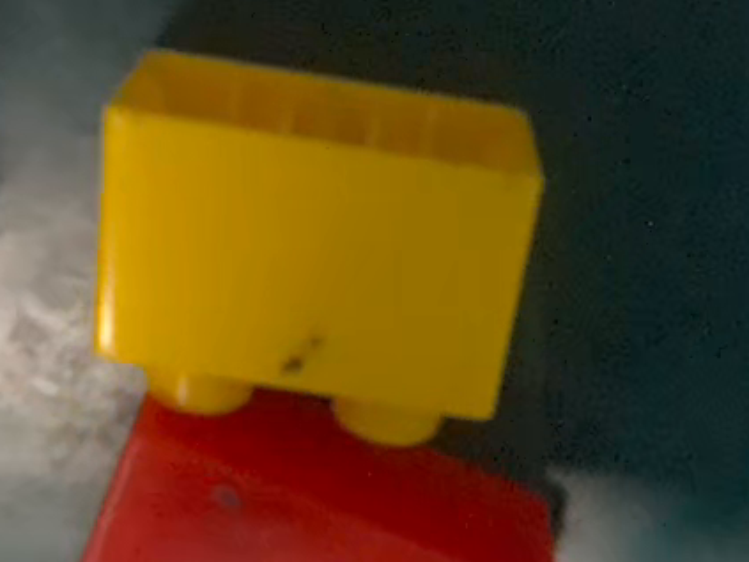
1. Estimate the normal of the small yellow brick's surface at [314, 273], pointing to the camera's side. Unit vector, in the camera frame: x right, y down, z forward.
(-0.02, 0.37, -0.93)
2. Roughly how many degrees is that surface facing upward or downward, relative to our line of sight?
Downward by 21 degrees.
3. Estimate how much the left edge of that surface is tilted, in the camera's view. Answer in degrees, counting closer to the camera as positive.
-4
